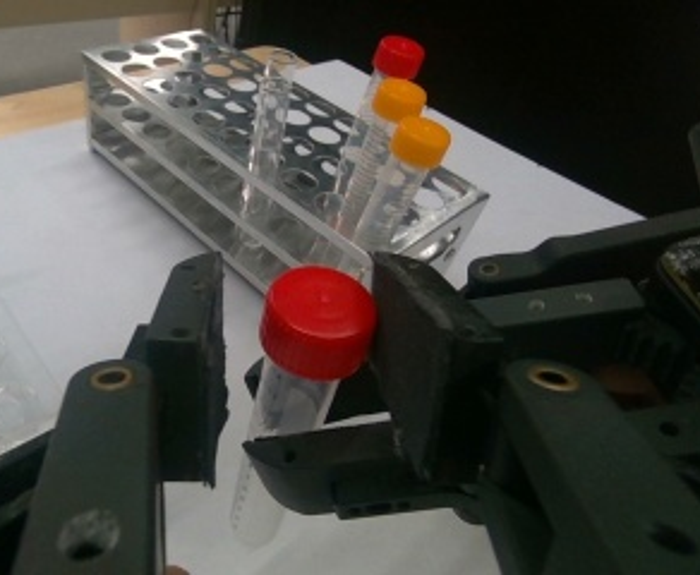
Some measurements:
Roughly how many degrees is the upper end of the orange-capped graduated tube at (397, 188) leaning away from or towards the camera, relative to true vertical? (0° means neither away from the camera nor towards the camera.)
8 deg towards
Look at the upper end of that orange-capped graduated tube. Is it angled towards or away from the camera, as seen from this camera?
Towards
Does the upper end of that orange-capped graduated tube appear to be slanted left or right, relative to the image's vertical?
Right
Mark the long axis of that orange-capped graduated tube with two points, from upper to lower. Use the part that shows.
(432, 121) and (365, 250)
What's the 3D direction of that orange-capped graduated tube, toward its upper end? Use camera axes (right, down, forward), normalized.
x=0.30, y=-0.57, z=-0.77
